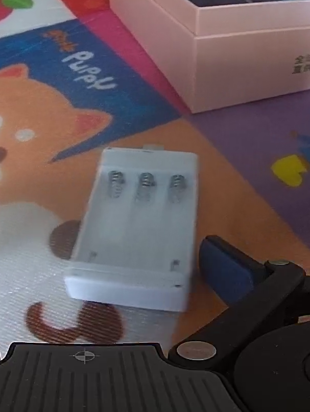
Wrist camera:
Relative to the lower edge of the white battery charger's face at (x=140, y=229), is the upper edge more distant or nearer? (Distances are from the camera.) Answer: More distant
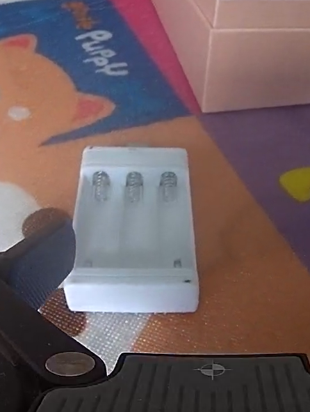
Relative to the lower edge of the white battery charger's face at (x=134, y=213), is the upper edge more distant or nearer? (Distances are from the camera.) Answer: More distant
